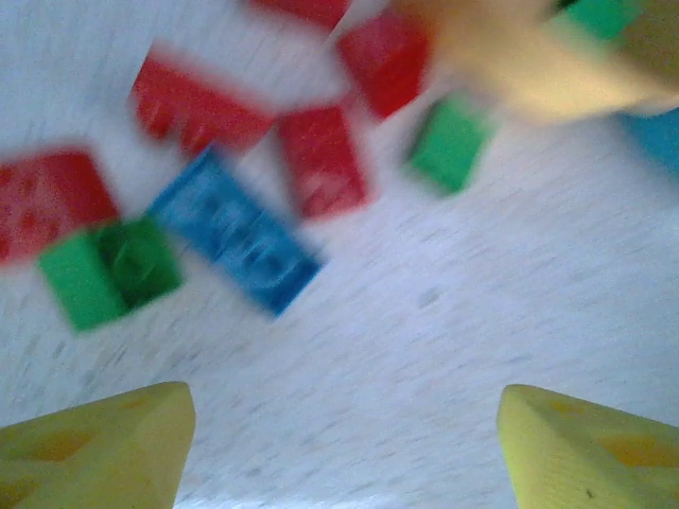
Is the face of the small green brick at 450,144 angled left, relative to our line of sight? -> No.
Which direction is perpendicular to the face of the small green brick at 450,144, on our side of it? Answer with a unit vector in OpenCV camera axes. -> [0.38, -0.01, -0.93]
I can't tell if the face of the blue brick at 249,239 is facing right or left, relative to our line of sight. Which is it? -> Right.
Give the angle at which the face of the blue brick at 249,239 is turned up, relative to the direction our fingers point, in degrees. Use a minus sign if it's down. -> 26
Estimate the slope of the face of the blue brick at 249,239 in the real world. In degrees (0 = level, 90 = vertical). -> 1 deg.
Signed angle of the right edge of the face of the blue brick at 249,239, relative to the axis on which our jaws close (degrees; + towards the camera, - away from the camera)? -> -22
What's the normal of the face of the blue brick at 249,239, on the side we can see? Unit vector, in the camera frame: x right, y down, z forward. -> [0.35, 0.01, -0.94]
